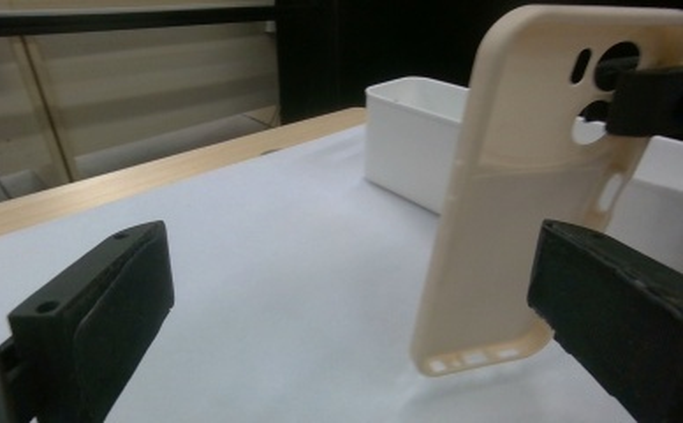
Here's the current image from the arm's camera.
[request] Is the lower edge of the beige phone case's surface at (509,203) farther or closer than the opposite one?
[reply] farther
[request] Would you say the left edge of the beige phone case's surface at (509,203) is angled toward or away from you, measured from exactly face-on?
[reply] toward me
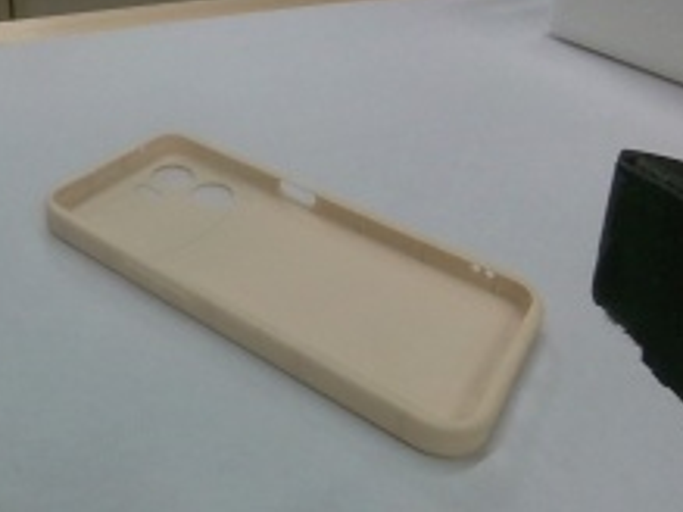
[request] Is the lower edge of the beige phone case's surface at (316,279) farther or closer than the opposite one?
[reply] closer
